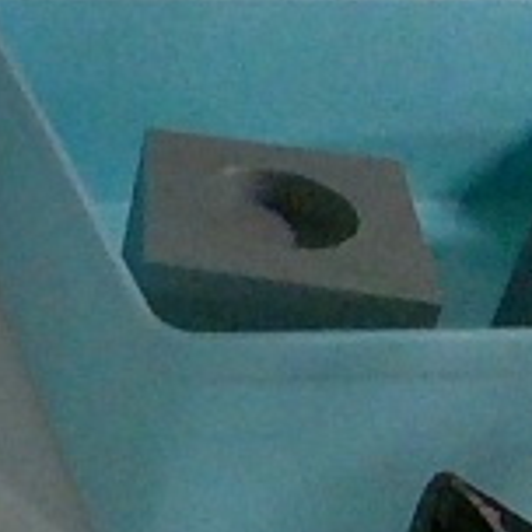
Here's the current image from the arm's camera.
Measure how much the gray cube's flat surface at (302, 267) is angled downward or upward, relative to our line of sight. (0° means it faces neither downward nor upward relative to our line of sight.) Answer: Upward by 57 deg
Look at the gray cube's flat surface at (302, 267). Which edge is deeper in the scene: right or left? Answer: The right edge
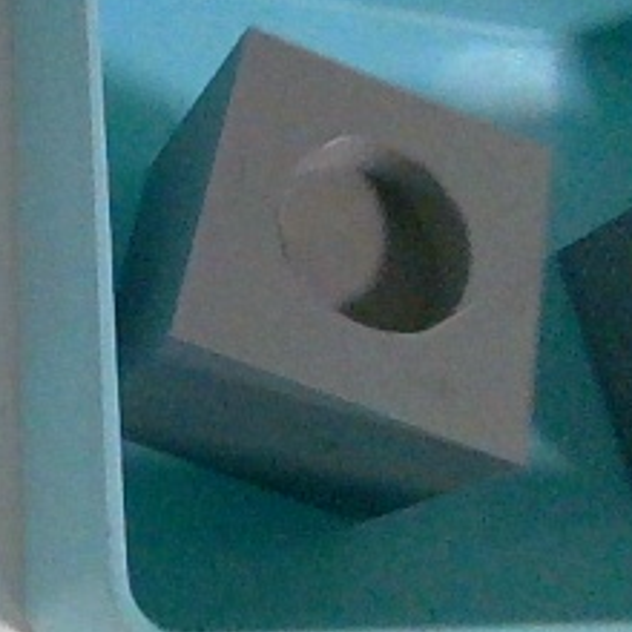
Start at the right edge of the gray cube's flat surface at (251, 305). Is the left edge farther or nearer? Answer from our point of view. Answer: Nearer
